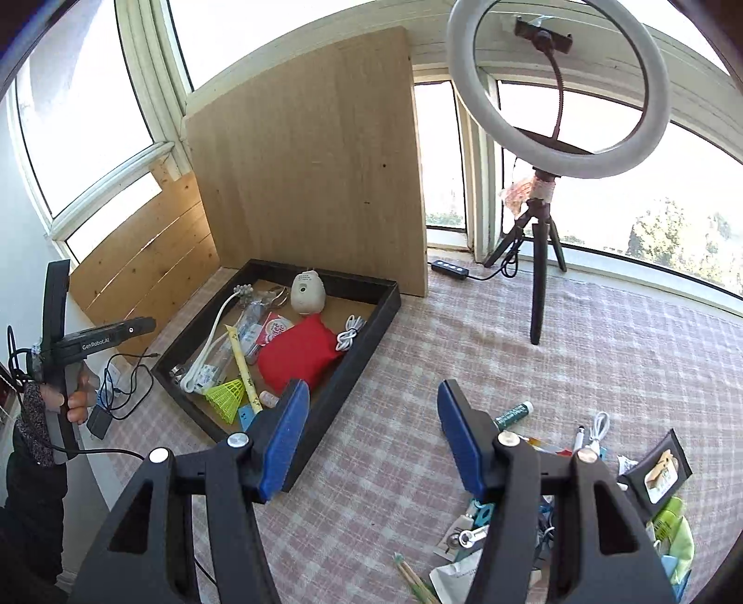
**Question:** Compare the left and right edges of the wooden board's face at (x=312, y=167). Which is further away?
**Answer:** Left

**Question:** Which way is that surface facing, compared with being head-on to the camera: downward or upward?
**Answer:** Down

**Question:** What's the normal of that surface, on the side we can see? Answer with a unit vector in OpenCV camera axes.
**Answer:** (-0.46, 0.52, -0.72)

